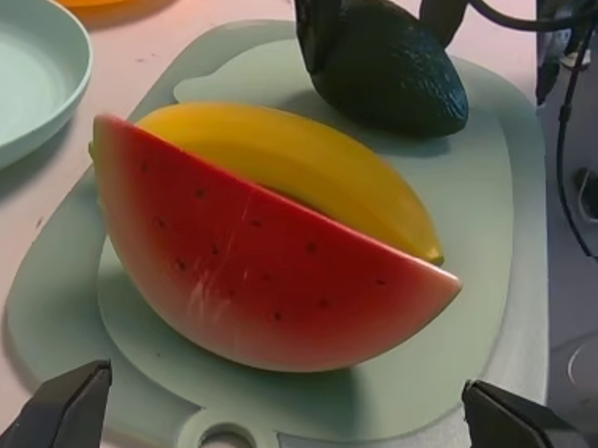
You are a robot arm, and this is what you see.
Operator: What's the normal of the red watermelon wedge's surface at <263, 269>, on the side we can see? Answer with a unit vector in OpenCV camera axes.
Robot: x=-0.29, y=0.12, z=-0.95
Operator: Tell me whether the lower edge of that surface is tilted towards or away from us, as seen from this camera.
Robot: Away
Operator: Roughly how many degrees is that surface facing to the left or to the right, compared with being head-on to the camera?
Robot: 20° left
